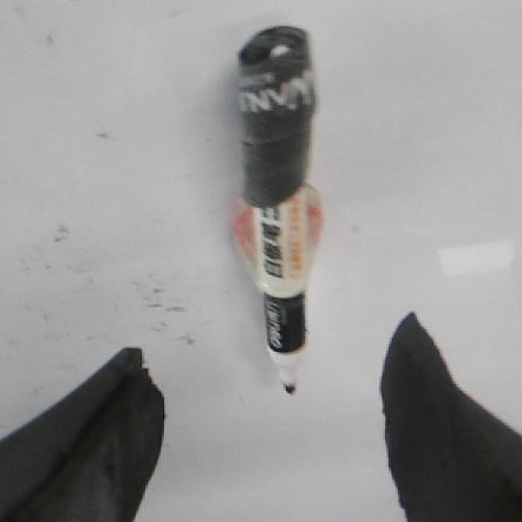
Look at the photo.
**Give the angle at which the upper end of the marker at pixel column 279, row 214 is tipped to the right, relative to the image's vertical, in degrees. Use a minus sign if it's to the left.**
-2

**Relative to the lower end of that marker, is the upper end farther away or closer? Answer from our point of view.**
Closer

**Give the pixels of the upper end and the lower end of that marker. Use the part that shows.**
column 271, row 26 and column 287, row 392

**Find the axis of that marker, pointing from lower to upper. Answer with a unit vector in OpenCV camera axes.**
x=-0.06, y=-0.75, z=-0.66

